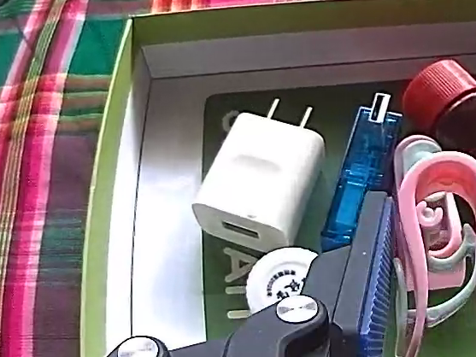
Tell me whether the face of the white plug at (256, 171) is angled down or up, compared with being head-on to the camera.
up
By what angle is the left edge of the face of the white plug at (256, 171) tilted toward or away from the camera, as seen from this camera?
away by 8 degrees
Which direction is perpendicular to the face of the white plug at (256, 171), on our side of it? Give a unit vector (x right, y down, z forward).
[-0.14, -0.55, -0.83]
